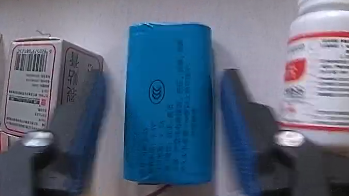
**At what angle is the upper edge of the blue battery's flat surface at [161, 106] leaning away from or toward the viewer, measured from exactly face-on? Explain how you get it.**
Normal (right, down, forward): [-0.32, -0.09, -0.94]
Result: 4 deg away from the viewer.

